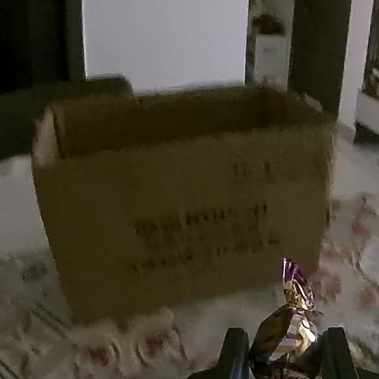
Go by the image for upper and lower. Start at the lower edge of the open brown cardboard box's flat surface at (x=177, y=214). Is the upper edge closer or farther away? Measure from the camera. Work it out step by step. Normal (right, down, forward): x=0.21, y=0.48, z=-0.85
Result: Closer.
